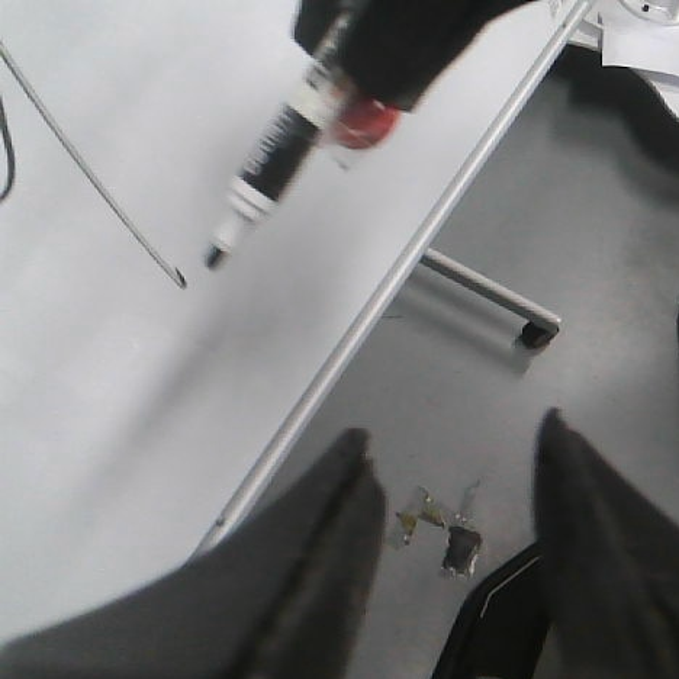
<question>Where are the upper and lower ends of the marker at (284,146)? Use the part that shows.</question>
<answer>(359,20) and (210,269)</answer>
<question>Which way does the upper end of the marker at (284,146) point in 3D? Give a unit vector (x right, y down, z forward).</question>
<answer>[0.52, -0.81, -0.28]</answer>
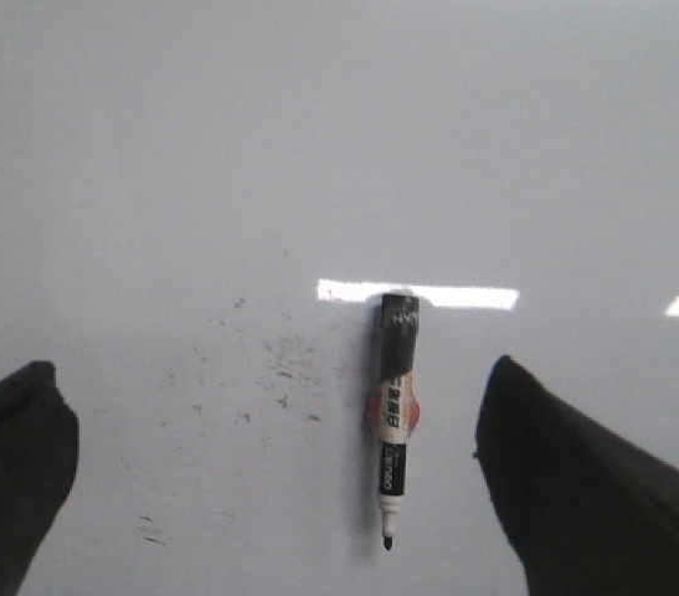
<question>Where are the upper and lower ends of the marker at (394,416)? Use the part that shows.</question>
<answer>(400,294) and (388,550)</answer>
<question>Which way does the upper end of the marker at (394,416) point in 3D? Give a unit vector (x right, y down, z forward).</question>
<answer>[0.06, -1.00, 0.06]</answer>
